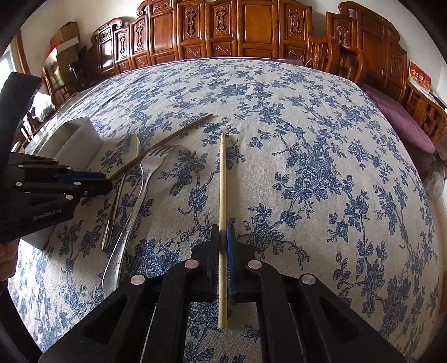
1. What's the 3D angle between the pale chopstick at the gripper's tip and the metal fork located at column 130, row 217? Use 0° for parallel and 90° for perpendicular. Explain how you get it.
Ends: upper column 222, row 132; lower column 222, row 328
Axis, lower to upper (right, down, forward): [0.00, -0.80, 0.60]
Other ends: upper column 163, row 142; lower column 109, row 296
Other axis, lower to upper: [0.15, -0.82, 0.55]
Result: 9 degrees
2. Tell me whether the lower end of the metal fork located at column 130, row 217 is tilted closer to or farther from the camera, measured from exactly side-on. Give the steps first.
Ends: lower column 109, row 296; upper column 163, row 142
Axis, upper to lower (right, down, forward): [-0.15, 0.82, -0.55]
Result: Closer
